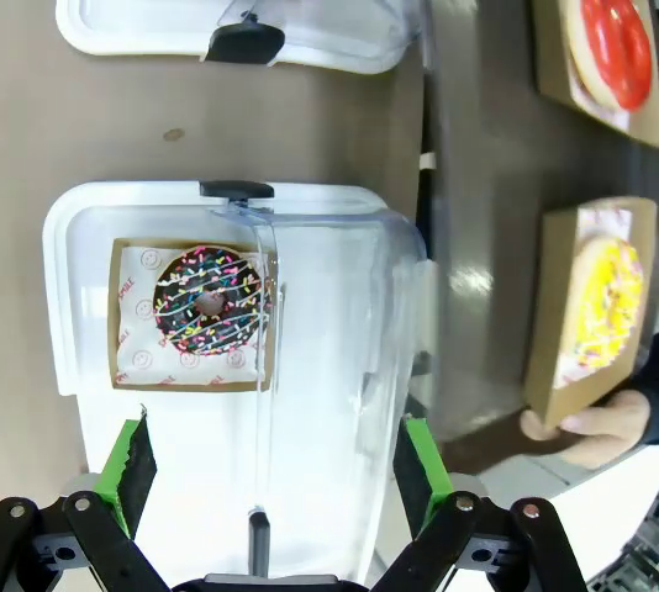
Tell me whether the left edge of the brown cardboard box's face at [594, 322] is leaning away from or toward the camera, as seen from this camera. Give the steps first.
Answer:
Normal (right, down, forward): x=0.38, y=0.28, z=-0.88
Result: toward the camera
